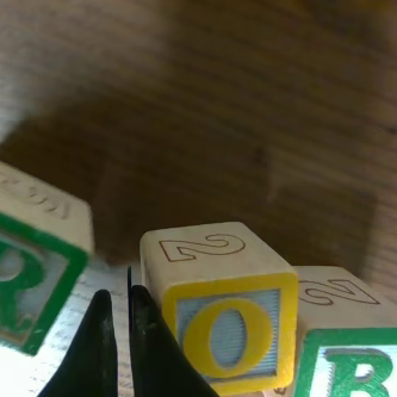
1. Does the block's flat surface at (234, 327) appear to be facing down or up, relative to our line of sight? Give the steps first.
Normal (right, down, forward): x=0.29, y=0.23, z=-0.93
Result: Down
